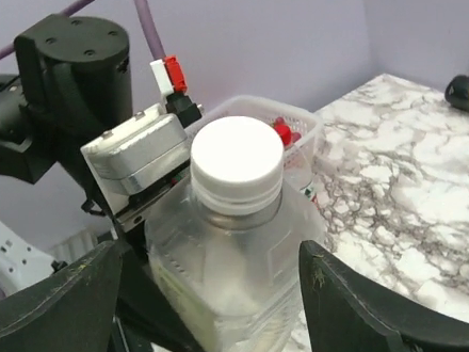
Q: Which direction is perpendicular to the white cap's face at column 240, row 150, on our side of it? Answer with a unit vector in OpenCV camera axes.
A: x=-0.02, y=-0.68, z=-0.74
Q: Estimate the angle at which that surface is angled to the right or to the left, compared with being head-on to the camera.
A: left by 1 degree
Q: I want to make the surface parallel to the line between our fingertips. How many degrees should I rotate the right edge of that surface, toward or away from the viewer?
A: turn it away from the viewer by 2 degrees
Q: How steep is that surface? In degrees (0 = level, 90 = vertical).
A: 20 degrees
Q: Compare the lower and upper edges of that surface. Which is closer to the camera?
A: lower
